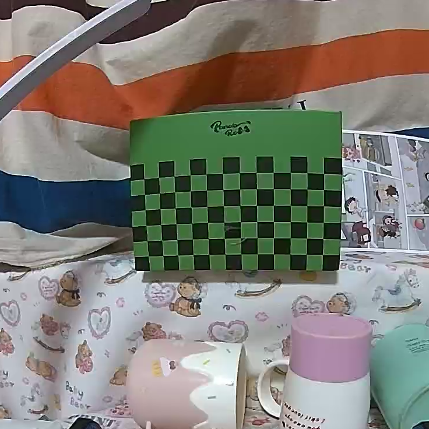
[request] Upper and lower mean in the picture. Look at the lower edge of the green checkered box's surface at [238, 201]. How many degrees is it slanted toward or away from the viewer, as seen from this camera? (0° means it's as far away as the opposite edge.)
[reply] Away by 2°.
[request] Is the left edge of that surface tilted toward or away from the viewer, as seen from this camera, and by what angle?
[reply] Away by 5°.
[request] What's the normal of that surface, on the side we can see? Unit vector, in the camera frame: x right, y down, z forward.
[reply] x=-0.16, y=0.07, z=-0.98
